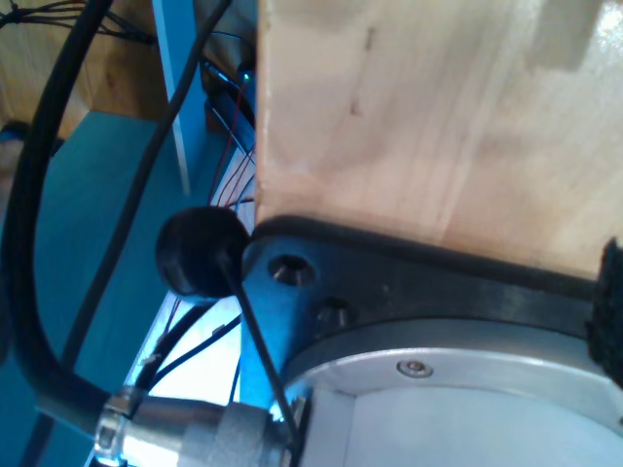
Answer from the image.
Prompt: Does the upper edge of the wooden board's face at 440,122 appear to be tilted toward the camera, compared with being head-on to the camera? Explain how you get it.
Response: Normal (right, down, forward): (-0.20, 0.72, -0.66)
Result: Yes.

